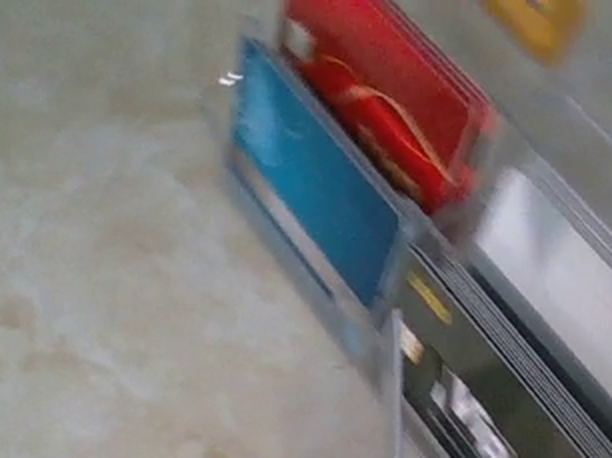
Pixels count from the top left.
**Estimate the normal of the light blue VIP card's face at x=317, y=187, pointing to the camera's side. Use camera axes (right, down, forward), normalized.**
[-0.83, 0.20, -0.51]

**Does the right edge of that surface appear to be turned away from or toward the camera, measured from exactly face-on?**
toward

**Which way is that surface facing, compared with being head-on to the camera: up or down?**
down

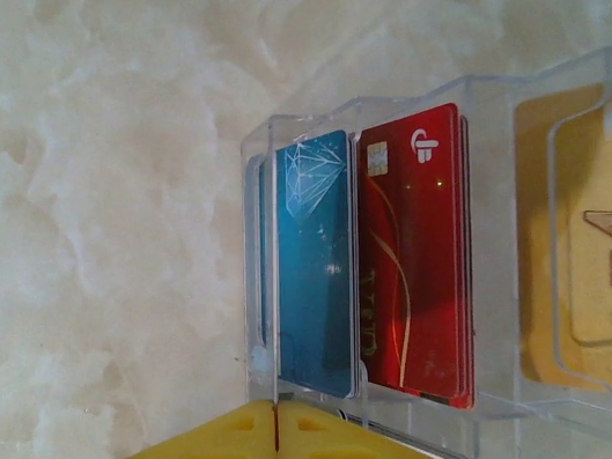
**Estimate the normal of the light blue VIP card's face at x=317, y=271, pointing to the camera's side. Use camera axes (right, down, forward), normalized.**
[-0.73, -0.03, -0.68]

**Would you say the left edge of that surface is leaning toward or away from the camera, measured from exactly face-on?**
away

